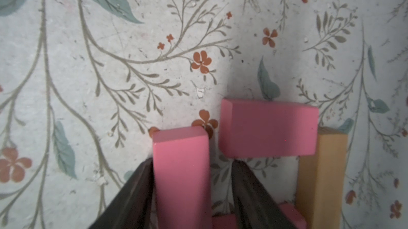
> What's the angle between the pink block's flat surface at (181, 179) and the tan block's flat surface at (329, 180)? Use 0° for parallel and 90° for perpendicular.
3°
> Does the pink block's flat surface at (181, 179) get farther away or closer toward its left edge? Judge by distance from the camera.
closer
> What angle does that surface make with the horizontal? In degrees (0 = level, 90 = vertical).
4°
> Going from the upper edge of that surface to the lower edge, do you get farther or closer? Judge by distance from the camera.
farther
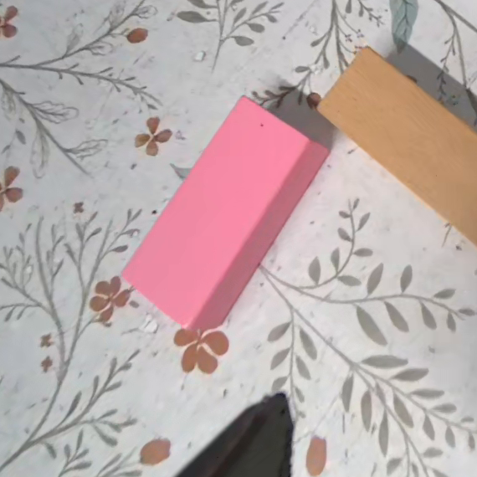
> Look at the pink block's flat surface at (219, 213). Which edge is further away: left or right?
left
